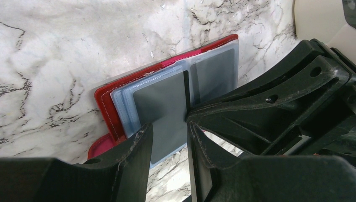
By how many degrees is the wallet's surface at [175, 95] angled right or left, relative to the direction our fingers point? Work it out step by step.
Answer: Normal (right, down, forward): (0.60, 0.35, -0.72)
Fingers: (0.00, -0.76, 0.65)
Result: right by 39°
